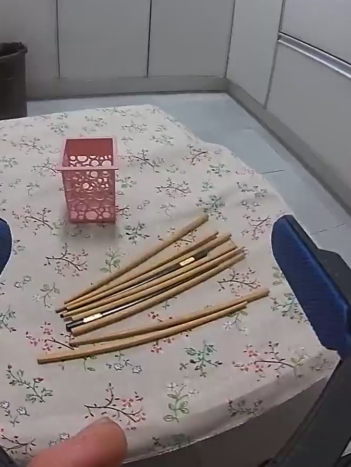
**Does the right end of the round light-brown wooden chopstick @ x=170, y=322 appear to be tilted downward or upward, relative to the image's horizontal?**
Upward.

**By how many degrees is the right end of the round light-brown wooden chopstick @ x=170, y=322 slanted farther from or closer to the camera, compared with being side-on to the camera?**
Farther from the camera by 14°.

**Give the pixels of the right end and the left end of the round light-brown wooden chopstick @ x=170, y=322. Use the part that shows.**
x=268, y=289 and x=69, y=343

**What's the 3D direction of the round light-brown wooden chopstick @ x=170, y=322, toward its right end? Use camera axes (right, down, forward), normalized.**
(0.93, -0.21, 0.29)

